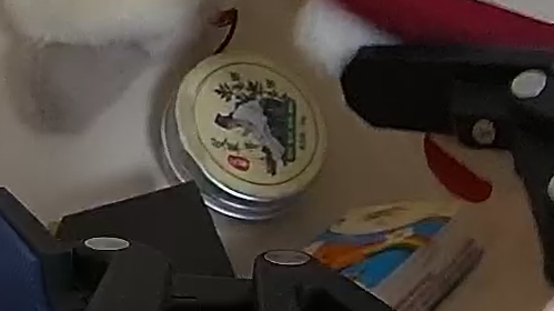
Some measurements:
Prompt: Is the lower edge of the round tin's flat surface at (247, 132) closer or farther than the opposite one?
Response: closer

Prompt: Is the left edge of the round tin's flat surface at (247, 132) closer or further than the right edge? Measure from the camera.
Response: closer

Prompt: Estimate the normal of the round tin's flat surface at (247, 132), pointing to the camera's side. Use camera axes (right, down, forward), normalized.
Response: x=0.38, y=-0.46, z=-0.80

